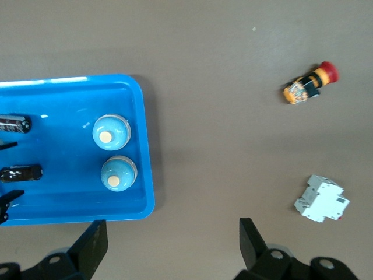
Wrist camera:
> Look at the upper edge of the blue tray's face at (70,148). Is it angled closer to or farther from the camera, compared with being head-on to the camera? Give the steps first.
Normal (right, down, forward): (-0.01, 0.26, -0.96)
Result: Closer
